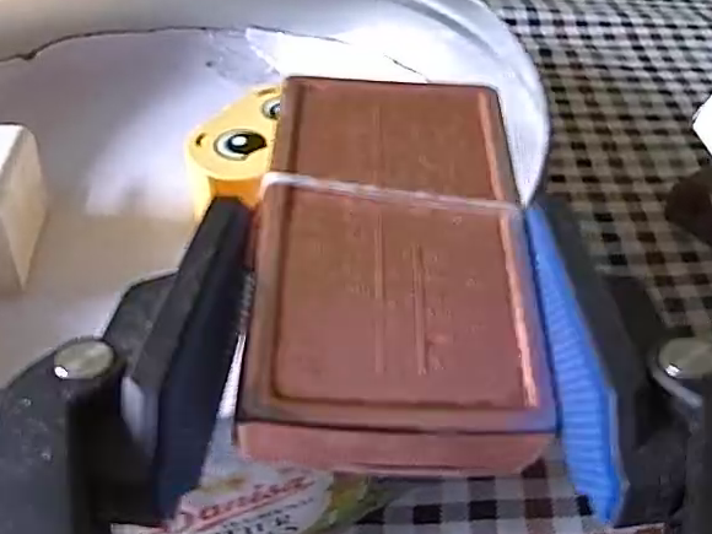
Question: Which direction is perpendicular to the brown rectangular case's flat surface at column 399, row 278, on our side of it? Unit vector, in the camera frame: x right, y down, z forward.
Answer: [0.05, -0.61, -0.79]

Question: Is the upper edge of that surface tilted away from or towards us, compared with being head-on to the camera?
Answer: Away from us.

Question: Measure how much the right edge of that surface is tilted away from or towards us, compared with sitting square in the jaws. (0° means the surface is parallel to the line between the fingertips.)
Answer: 4° away from us.

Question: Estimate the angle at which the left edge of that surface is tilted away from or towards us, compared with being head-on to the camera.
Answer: 6° towards us.

